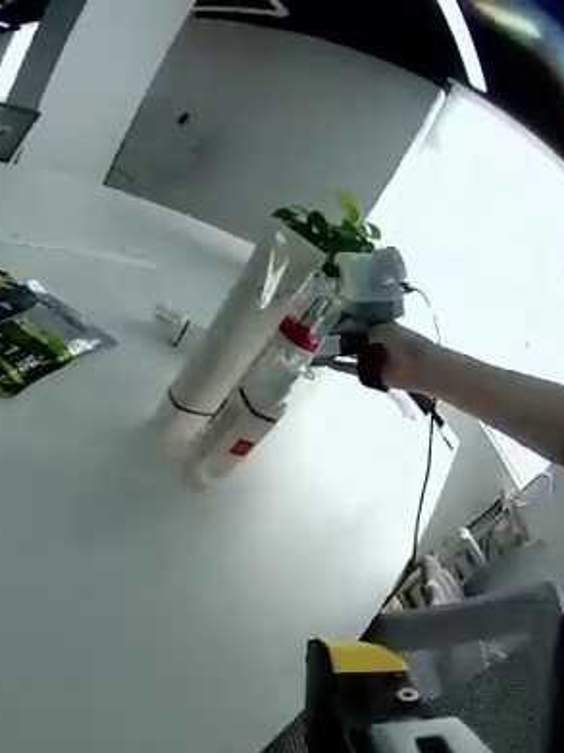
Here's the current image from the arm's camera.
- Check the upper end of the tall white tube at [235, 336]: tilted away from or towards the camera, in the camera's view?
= towards
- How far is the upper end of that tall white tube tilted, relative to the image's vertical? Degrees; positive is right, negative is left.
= 33
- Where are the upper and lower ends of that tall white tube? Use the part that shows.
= [299, 234] and [167, 437]
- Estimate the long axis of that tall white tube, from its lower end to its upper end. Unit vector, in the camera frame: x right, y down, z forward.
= x=0.59, y=-0.74, z=-0.31
